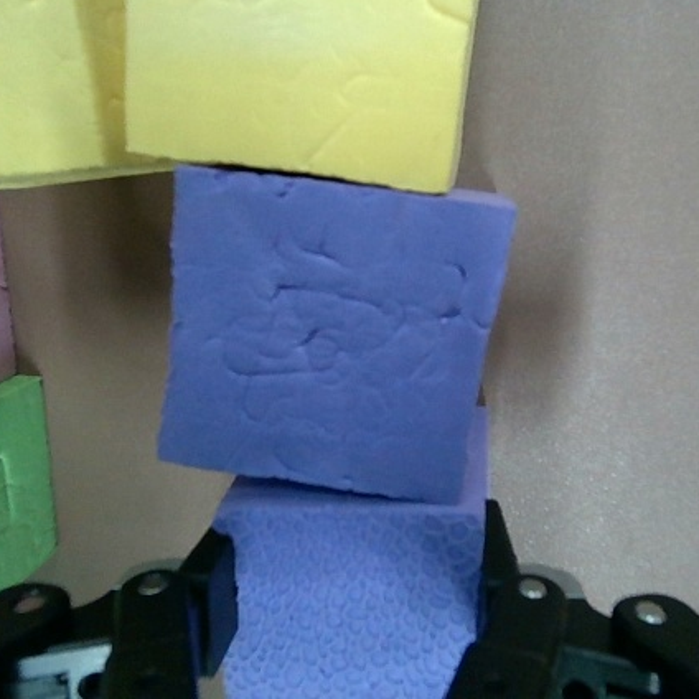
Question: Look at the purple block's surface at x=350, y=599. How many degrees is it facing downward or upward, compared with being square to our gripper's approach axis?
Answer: down by 7 degrees

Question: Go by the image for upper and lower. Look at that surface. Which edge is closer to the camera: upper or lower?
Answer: upper

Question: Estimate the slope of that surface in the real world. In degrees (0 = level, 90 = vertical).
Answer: 2 degrees

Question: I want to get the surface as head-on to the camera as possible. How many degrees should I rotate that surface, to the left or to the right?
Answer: turn it right by 10 degrees

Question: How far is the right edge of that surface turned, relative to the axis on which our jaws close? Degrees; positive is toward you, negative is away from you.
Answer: 4

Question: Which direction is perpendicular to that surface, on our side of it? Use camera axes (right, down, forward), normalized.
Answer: x=-0.15, y=0.27, z=-0.95

